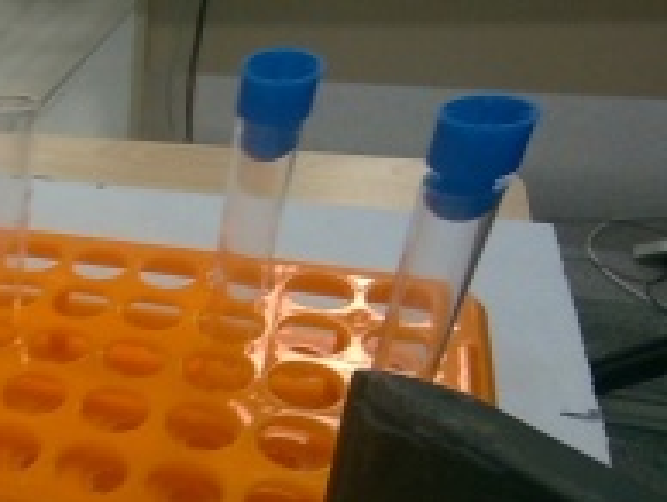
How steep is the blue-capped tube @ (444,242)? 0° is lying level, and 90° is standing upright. 75°.
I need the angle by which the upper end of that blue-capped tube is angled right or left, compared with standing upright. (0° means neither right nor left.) Left by 1°.
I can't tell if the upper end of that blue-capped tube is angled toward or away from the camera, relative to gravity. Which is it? Toward.
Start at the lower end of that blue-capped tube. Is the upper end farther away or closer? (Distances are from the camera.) Closer.
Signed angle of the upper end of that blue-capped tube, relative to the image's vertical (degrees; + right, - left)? 19
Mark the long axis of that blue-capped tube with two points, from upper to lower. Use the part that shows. (495,95) and (399,373)
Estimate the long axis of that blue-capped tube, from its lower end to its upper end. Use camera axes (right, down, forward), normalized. x=0.09, y=-0.71, z=-0.70
